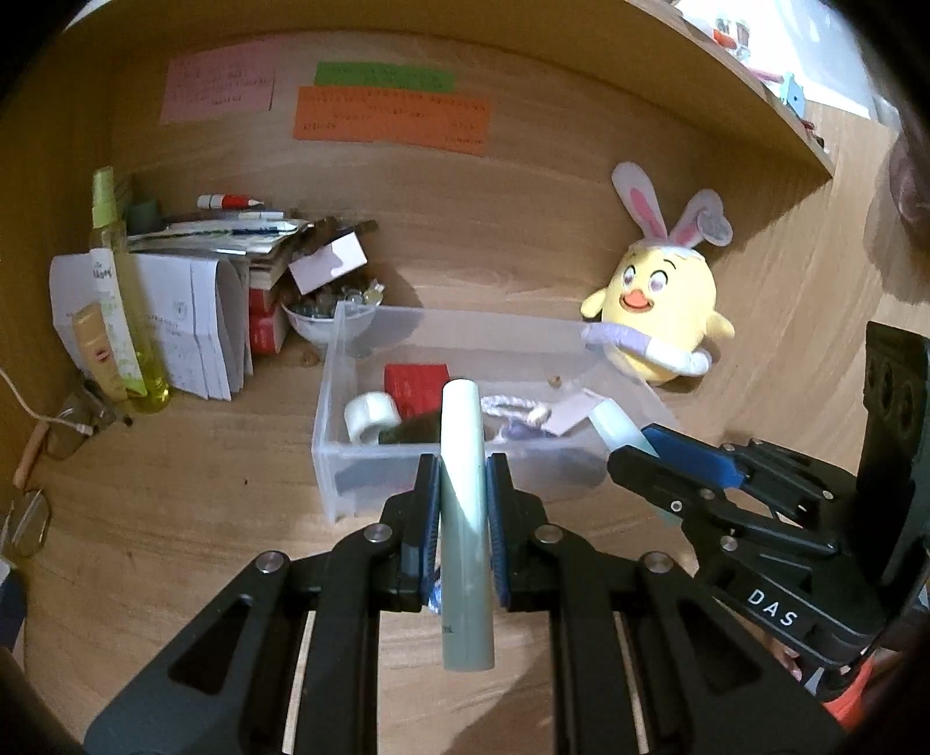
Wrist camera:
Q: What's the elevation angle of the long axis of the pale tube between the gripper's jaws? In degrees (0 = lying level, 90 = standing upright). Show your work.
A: Ends: upper (461, 379); lower (467, 671)
Axis, lower to upper (right, down, forward): (-0.02, -0.79, 0.61)
Up: (0.18, -0.78, -0.60)
Result: 15 degrees
